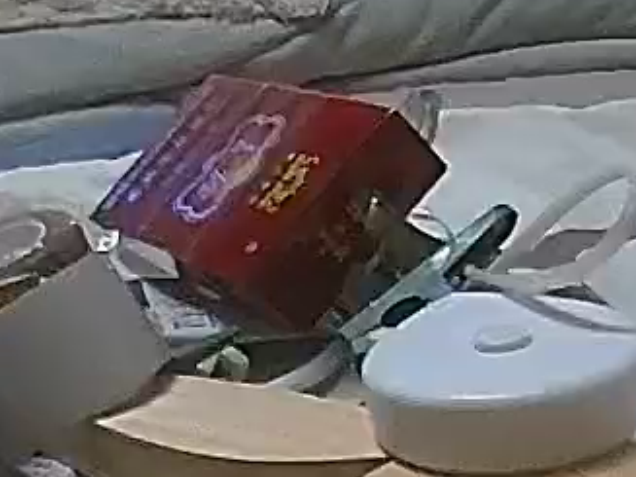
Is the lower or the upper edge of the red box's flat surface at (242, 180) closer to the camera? lower
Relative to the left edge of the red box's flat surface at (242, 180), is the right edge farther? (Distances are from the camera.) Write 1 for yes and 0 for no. 0
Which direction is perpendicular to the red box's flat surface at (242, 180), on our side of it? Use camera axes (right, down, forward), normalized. [-0.60, -0.60, -0.53]
